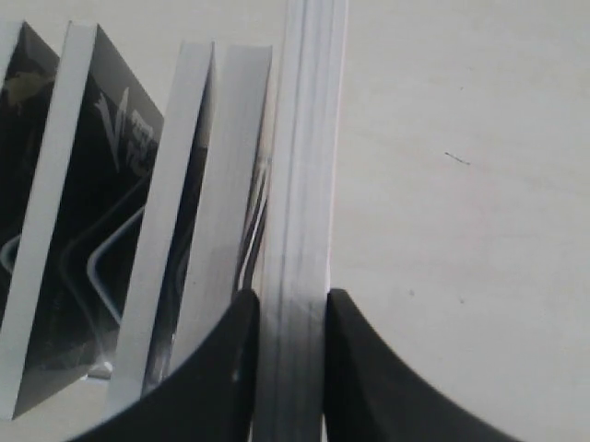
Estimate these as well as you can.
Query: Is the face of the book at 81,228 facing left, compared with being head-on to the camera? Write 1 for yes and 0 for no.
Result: 0
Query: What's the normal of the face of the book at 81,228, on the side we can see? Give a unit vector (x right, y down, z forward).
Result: (0.99, 0.13, 0.05)
